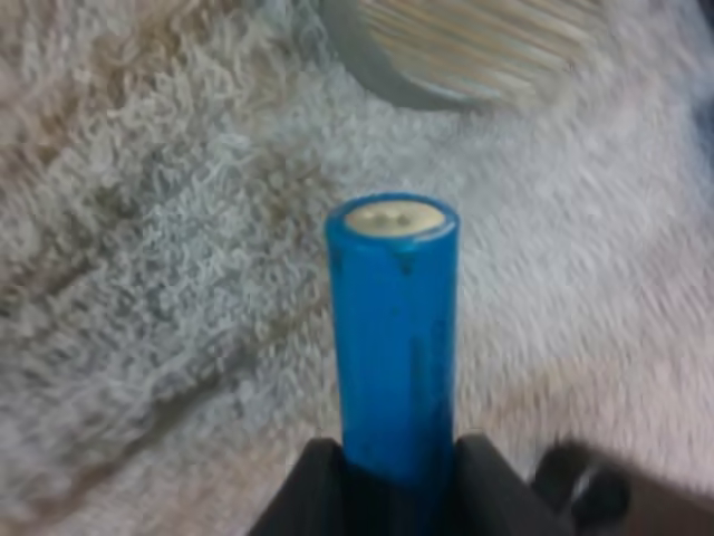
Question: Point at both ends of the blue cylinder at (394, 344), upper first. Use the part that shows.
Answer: (384, 194) and (405, 502)

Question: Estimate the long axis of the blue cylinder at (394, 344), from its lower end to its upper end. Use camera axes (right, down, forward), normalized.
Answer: x=-0.08, y=-0.90, z=-0.43

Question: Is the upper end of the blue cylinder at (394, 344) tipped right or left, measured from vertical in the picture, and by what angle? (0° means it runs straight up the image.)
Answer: 4° left.

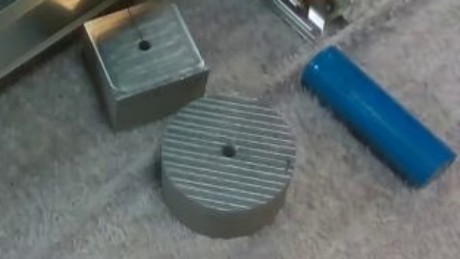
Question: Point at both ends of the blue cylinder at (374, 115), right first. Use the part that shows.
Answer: (437, 175) and (313, 58)

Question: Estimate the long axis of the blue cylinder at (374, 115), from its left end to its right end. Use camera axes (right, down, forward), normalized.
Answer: x=0.65, y=0.70, z=-0.30

